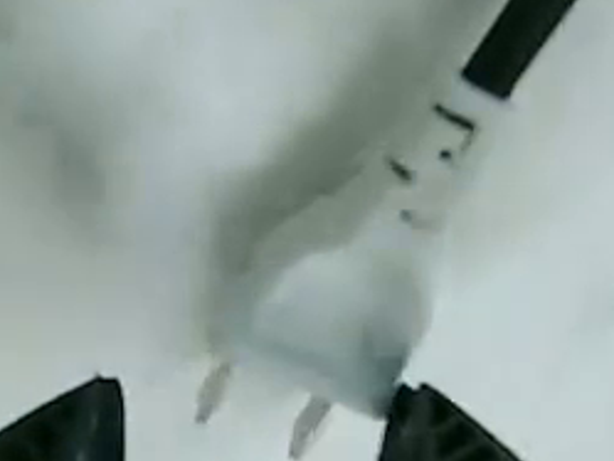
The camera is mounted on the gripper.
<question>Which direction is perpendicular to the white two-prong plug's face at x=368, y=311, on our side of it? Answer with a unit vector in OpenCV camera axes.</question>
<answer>x=-0.02, y=0.41, z=-0.91</answer>
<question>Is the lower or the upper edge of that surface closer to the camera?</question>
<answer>Upper.</answer>
